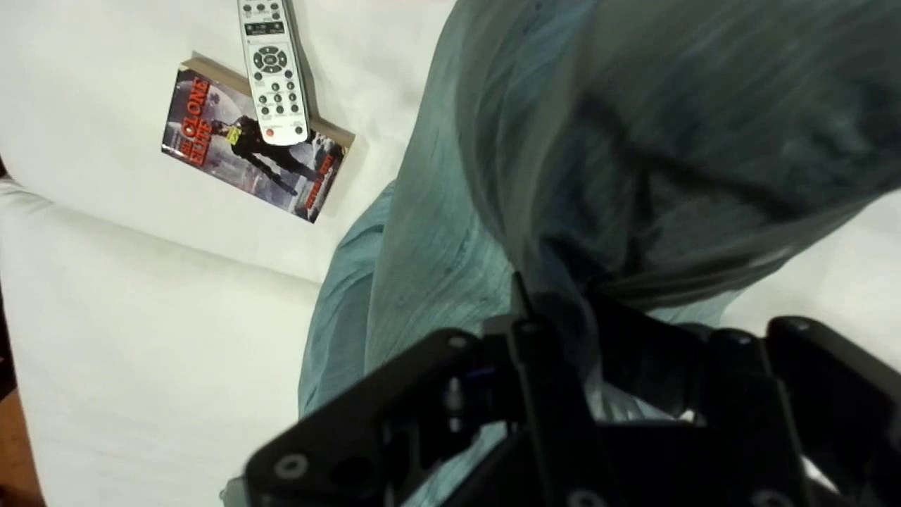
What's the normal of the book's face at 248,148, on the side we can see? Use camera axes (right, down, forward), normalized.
x=-0.06, y=0.54, z=-0.84
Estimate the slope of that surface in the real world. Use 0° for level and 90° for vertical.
3°
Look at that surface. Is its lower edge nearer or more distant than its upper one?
more distant
